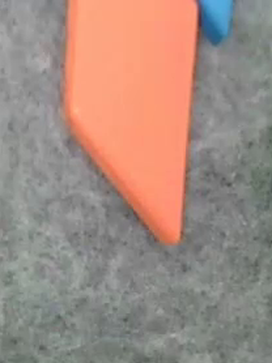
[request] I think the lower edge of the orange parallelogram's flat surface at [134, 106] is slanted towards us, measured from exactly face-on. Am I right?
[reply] yes
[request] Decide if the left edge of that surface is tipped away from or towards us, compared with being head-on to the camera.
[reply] towards us
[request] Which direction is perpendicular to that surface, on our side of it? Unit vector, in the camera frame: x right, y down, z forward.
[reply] [0.33, -0.09, -0.94]
